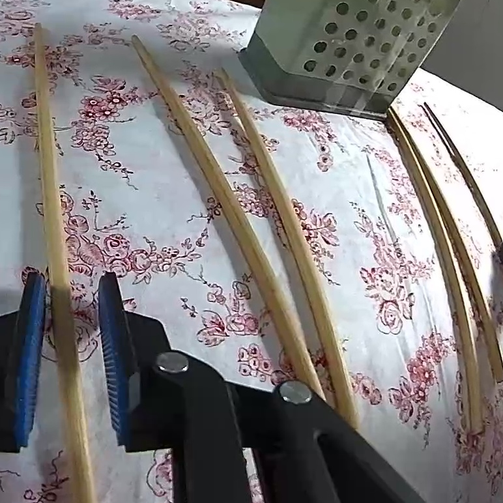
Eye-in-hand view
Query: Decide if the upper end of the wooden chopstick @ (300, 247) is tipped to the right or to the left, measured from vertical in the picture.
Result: left
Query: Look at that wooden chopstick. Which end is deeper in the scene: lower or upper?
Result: upper
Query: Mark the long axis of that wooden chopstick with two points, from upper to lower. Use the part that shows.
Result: (220, 70) and (349, 431)
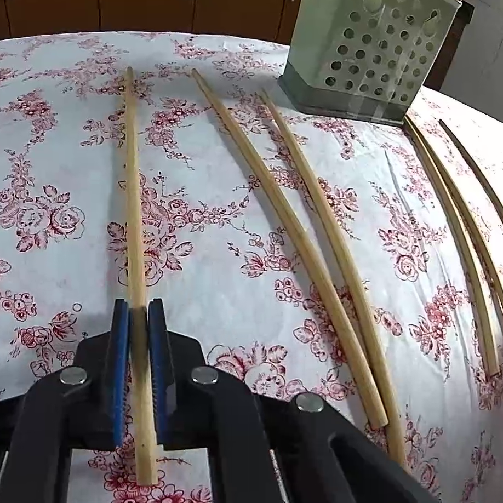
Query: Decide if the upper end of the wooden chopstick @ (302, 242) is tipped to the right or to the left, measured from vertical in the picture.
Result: left
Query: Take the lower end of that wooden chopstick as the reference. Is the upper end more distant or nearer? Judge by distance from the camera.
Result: more distant
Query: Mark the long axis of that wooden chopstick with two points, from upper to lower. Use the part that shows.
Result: (191, 70) and (380, 427)
